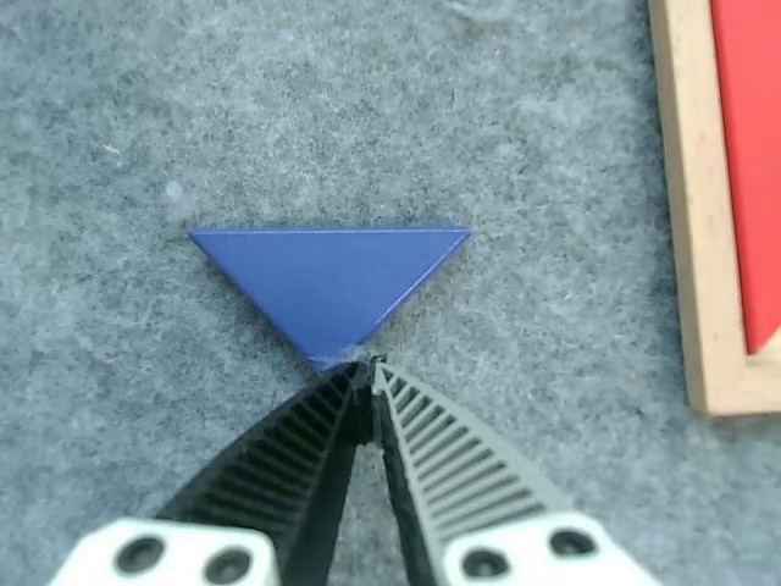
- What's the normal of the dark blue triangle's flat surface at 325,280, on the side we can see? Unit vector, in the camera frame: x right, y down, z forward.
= [-0.03, -0.02, -1.00]
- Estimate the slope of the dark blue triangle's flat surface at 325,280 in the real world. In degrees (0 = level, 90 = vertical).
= 1 deg
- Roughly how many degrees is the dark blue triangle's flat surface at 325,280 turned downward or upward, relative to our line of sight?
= 3 deg up
